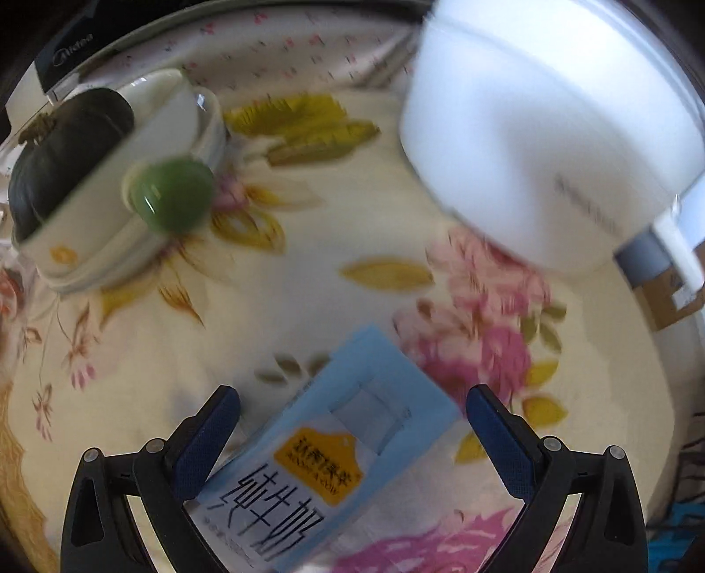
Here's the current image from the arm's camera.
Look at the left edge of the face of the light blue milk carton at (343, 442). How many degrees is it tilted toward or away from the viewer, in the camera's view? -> 8 degrees toward
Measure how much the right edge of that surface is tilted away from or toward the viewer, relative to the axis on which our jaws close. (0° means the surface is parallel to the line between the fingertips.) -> 10 degrees away
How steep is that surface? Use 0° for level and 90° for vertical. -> 4 degrees
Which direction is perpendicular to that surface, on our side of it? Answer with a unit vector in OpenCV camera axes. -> [0.18, -0.41, -0.89]
